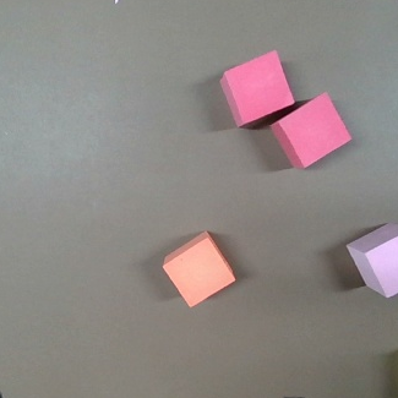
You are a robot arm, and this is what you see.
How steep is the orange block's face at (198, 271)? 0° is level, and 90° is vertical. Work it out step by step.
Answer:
Normal (right, down, forward): x=0.03, y=0.05, z=-1.00
Up: x=0.03, y=0.07, z=-1.00
Result: 1°
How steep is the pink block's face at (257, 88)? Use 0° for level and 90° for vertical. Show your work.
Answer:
Normal (right, down, forward): x=0.03, y=0.07, z=-1.00
Up: x=0.03, y=0.07, z=-1.00
Result: 0°
